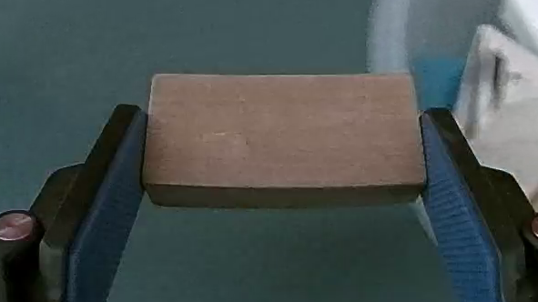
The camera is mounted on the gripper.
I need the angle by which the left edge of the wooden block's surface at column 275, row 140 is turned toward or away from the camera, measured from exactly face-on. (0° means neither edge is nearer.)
away by 1 degree

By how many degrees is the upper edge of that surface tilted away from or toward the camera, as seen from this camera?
away by 21 degrees

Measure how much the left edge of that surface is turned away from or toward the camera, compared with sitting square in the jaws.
away by 1 degree

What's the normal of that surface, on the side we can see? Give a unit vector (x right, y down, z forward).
[-0.02, -0.34, -0.94]

